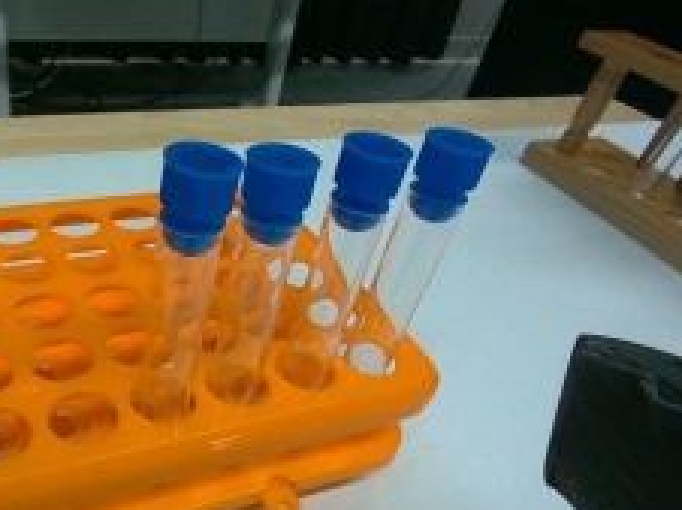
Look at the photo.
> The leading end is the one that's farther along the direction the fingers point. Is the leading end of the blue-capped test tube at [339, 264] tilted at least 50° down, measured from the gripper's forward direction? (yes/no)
Yes.
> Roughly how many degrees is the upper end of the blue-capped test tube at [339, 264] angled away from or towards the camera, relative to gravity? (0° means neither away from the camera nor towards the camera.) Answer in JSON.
{"direction": "towards", "degrees": 1}
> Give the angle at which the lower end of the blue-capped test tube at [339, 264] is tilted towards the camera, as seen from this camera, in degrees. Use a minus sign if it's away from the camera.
-35
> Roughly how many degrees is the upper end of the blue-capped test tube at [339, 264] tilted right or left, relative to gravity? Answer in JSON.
{"direction": "left", "degrees": 1}
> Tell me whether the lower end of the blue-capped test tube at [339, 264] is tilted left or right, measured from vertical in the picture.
Left.
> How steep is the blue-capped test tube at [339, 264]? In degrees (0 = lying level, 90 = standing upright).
88°.
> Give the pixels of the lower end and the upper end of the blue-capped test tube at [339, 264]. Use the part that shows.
[300, 386] and [380, 133]
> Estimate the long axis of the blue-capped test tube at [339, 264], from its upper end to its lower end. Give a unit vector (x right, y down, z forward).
[-0.24, 0.81, 0.54]
